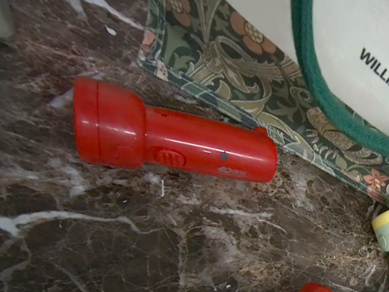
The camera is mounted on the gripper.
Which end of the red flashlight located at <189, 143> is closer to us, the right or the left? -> the left end
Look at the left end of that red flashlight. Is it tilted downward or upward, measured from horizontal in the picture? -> upward
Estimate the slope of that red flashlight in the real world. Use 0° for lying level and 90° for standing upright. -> 4 degrees
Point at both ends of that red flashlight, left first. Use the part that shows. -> <74, 119> and <276, 163>
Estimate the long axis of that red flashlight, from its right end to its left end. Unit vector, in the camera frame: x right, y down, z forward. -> (-0.98, -0.12, -0.18)
